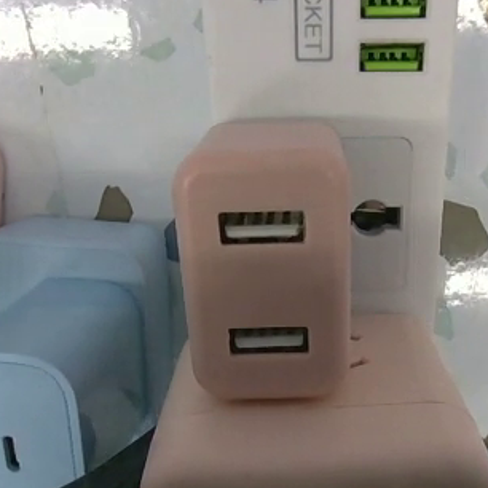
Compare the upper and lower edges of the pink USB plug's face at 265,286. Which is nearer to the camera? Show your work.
Normal (right, down, forward): [-0.04, 0.25, -0.97]
Result: The upper edge
